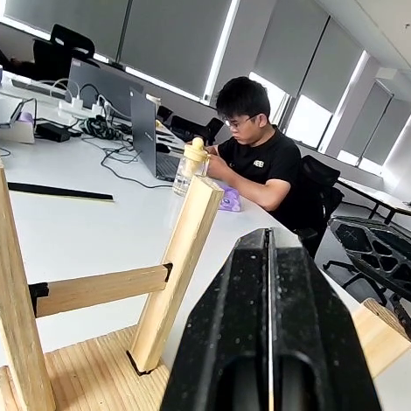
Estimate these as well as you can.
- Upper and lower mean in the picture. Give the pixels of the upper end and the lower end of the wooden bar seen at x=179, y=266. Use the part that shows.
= x=213, y=180 and x=138, y=370
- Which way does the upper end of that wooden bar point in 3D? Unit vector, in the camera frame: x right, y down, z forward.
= x=0.35, y=-0.89, z=-0.31
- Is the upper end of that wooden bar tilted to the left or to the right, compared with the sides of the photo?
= Right
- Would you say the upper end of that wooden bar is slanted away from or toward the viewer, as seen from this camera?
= Toward
